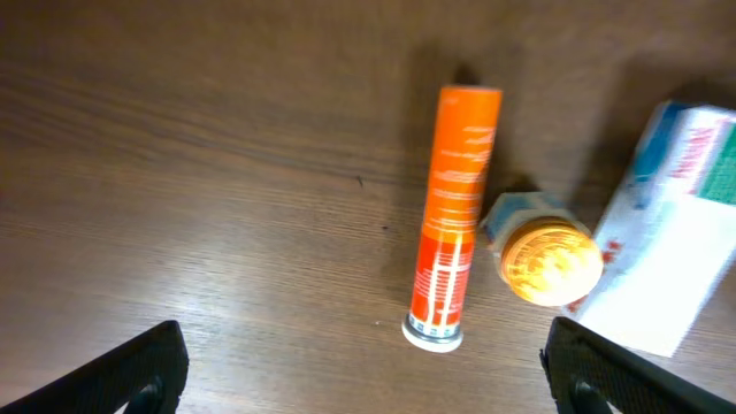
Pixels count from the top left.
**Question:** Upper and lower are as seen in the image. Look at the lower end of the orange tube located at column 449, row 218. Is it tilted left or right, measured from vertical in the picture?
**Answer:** left

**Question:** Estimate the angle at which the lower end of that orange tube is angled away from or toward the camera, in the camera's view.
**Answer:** away by 22 degrees

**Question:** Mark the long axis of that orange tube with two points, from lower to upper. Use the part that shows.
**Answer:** column 425, row 349 and column 473, row 86

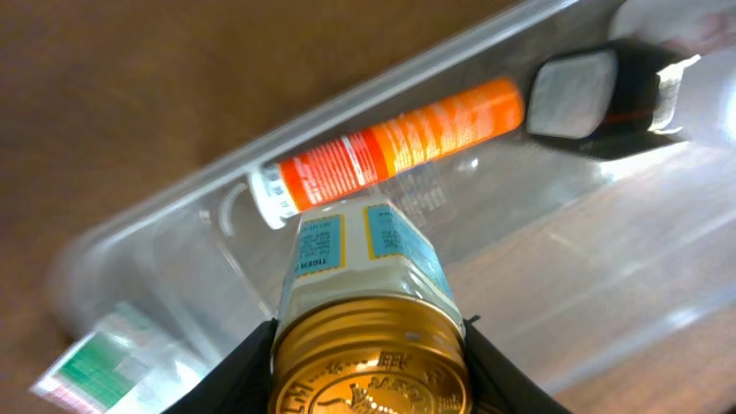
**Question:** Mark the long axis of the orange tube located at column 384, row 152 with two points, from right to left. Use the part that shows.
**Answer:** column 521, row 98 and column 256, row 203

